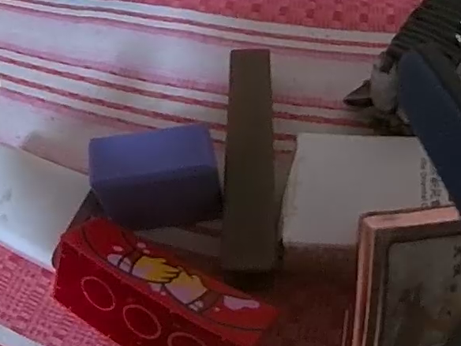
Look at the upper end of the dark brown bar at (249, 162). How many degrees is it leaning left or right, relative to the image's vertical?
0°.
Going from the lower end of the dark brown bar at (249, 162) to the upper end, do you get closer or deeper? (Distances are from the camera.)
Deeper.
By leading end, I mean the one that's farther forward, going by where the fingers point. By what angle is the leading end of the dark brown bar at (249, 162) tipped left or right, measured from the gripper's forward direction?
Right by 4°.
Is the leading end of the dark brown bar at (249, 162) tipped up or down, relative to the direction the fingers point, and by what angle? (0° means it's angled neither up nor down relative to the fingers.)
Up by 14°.
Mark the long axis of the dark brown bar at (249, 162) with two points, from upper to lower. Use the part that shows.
(248, 49) and (248, 273)
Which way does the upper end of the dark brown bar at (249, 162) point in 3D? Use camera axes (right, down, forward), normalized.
(0.02, -0.87, 0.49)
